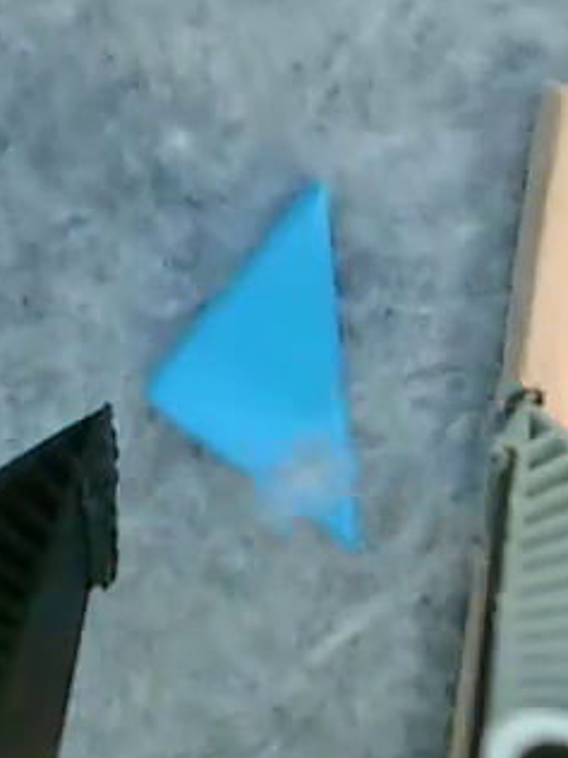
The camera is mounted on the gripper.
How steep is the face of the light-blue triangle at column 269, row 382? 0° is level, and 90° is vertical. 2°
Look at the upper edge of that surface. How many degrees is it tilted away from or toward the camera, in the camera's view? toward by 23°
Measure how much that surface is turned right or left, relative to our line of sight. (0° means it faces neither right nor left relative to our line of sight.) right by 3°
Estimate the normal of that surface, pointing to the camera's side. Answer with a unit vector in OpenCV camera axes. x=0.05, y=0.39, z=-0.92
